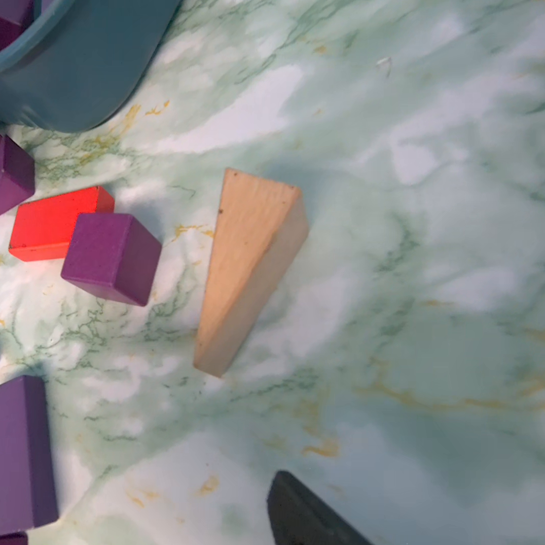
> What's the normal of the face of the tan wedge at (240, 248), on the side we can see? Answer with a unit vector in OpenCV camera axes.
(-0.11, -0.34, -0.94)
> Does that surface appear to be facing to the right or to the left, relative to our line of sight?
left
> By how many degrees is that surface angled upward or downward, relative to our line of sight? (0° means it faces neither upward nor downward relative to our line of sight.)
up by 23°
